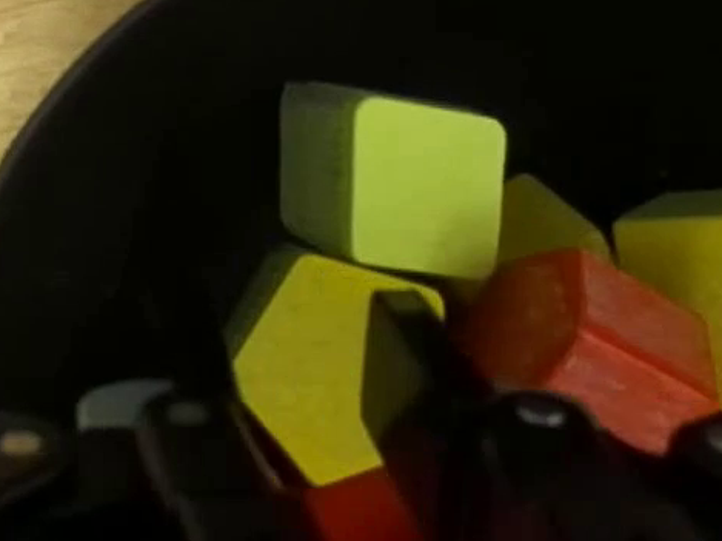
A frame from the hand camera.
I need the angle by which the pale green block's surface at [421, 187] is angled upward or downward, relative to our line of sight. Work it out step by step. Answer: Normal (right, down, forward): [0.41, 0.16, -0.90]
Result: 6 degrees down
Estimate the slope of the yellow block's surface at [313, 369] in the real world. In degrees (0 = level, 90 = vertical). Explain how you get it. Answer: Normal (right, down, forward): [0.20, 0.10, -0.97]
Up: [0.20, 0.05, -0.98]
Result: 3 degrees
